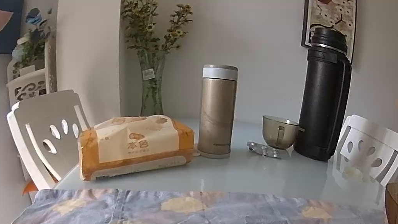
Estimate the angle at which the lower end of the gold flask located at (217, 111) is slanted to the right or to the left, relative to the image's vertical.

4° left

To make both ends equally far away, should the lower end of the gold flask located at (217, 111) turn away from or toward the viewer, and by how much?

Turn it 6° toward the viewer

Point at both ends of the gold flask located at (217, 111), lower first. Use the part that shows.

(214, 158) and (219, 64)

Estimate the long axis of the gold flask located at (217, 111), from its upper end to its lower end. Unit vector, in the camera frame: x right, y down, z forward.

x=-0.04, y=0.99, z=0.11

